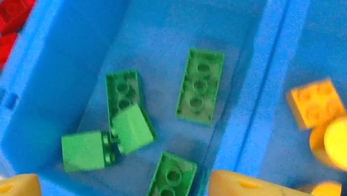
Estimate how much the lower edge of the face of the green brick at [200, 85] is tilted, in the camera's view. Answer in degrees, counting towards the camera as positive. 11
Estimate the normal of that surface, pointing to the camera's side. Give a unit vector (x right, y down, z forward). (-0.18, -0.15, -0.97)
